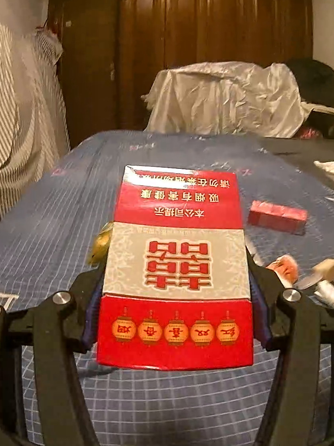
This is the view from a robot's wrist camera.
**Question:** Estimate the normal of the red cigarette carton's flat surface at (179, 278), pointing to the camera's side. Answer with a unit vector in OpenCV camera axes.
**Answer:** [0.02, -0.46, -0.89]

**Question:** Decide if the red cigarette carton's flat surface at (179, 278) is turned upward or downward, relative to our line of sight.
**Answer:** upward

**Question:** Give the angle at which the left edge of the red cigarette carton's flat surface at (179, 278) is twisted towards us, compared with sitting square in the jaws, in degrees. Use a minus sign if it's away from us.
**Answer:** 2

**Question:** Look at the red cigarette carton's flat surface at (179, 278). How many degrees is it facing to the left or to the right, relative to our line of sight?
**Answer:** 4° to the right

